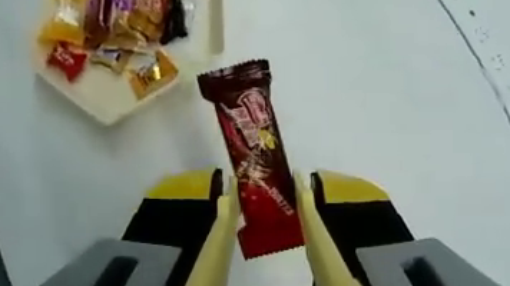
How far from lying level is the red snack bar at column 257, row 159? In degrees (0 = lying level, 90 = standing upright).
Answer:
2°.
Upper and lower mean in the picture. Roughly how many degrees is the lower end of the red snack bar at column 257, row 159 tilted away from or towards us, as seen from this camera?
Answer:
Towards us by 8°.
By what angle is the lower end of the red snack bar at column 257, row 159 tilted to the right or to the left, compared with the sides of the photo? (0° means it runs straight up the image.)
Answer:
To the right by 13°.
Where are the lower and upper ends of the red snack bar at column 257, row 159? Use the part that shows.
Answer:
column 280, row 252 and column 236, row 64
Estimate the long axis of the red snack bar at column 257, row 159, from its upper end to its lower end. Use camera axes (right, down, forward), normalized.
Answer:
[0.21, 0.96, -0.18]
